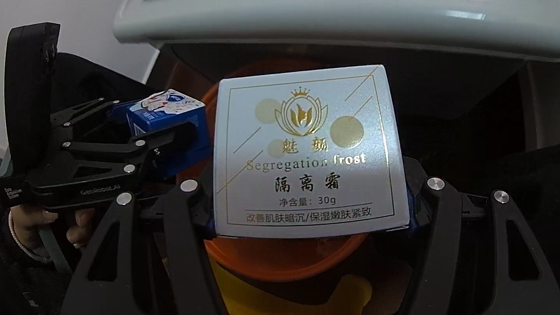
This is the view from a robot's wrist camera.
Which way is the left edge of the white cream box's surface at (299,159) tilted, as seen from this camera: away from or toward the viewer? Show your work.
Normal (right, down, forward): (-0.22, -0.15, -0.96)
Result: away from the viewer
